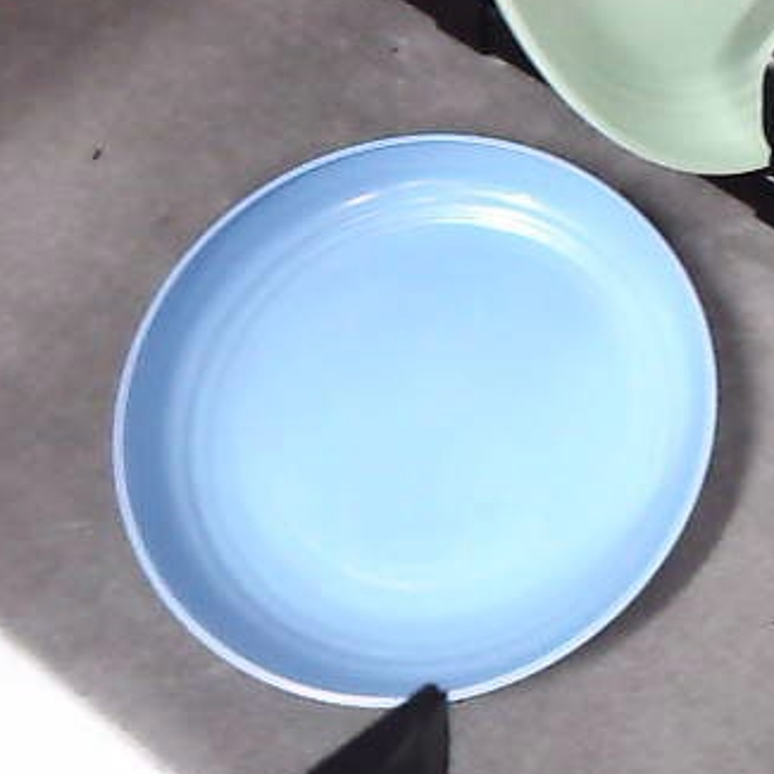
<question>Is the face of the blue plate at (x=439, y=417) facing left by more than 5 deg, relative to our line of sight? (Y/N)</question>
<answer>Y</answer>
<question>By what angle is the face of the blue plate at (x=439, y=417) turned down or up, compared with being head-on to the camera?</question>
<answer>20 deg up</answer>
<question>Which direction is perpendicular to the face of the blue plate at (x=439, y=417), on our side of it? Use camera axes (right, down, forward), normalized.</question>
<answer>x=-0.27, y=-0.35, z=-0.90</answer>
